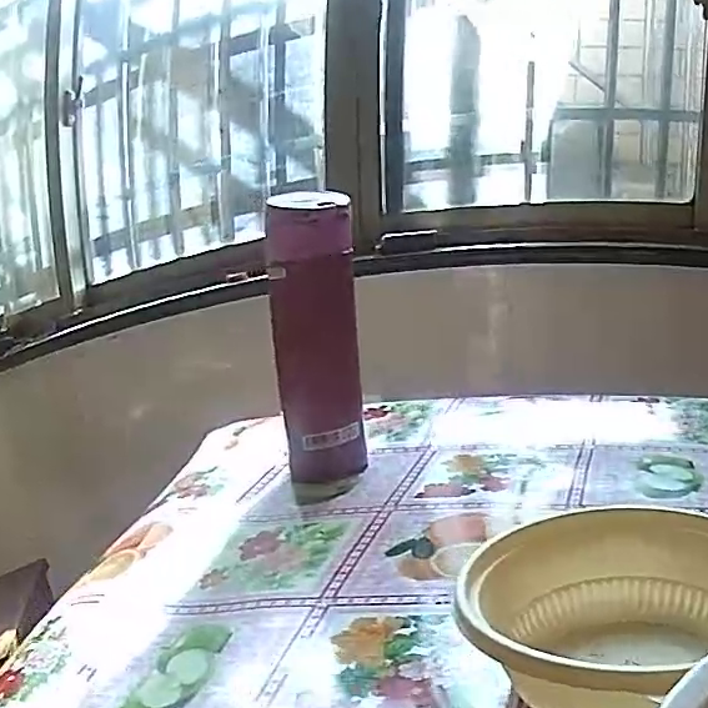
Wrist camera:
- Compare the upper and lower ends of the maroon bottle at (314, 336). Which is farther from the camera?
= Lower
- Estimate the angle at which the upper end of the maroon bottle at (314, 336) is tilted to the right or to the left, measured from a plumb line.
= 2 deg right
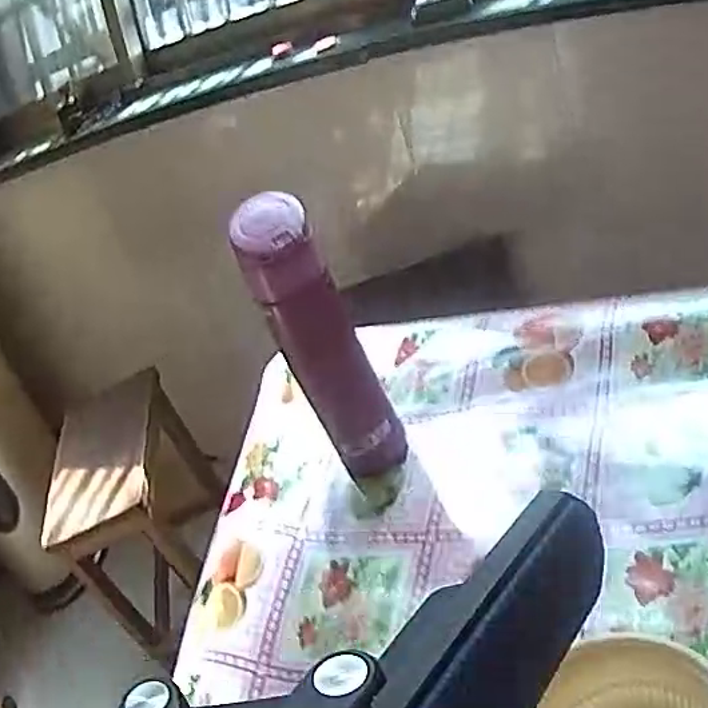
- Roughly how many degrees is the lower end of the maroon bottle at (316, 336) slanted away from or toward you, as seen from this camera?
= 30 deg away
